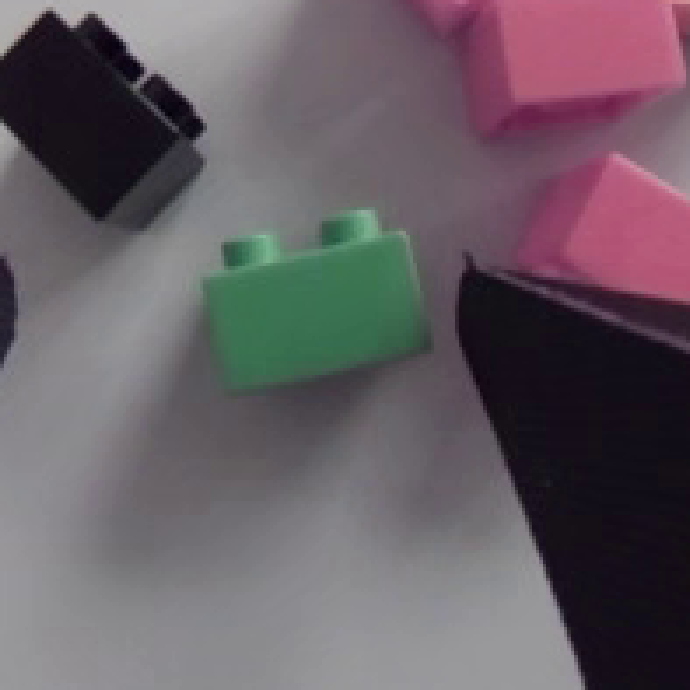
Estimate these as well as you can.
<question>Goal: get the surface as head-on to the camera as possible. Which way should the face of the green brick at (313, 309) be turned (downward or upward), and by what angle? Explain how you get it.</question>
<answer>Normal (right, down, forward): (0.04, 0.08, -1.00)
Result: Turn it up by 2°.</answer>
